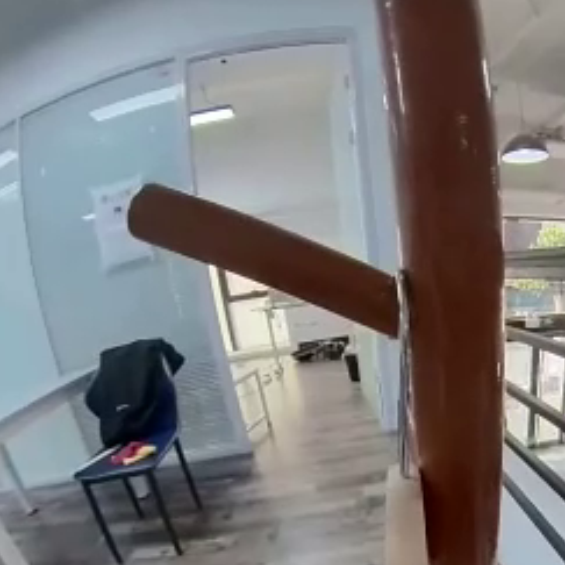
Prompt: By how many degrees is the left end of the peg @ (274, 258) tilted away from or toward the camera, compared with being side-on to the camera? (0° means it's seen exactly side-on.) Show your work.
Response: Ends: left (127, 207); right (405, 312)
Axis, right to left (right, down, forward): x=-0.93, y=-0.35, z=0.09
Result: 9 deg away

